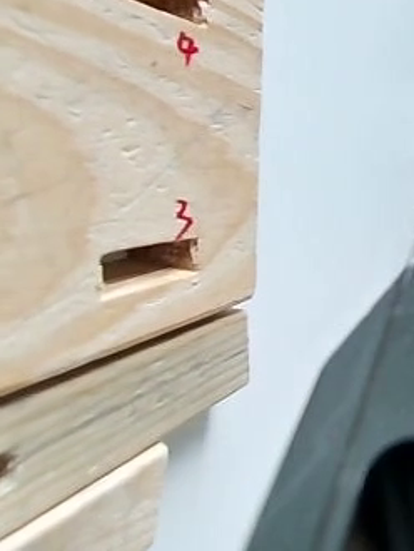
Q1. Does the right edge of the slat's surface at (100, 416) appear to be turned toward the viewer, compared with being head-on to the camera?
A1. No.

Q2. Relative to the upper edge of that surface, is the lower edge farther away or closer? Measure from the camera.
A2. Farther away.

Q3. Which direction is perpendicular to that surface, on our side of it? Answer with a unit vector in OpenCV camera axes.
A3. x=0.77, y=0.12, z=-0.63

